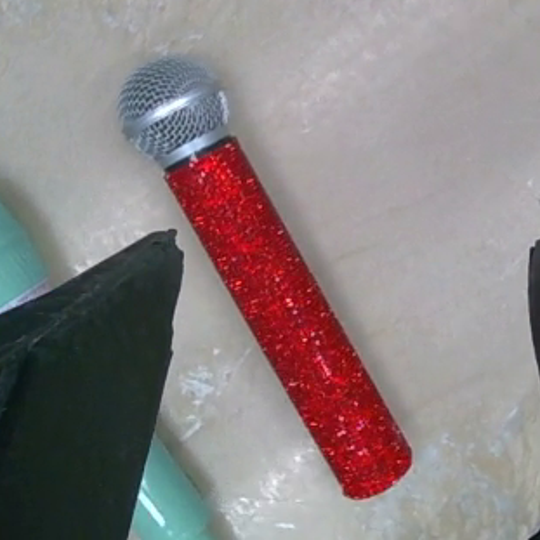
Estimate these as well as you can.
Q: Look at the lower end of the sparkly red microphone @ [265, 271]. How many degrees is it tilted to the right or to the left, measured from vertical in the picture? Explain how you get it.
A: Ends: lower [390, 486]; upper [146, 64]
Result: right by 30°
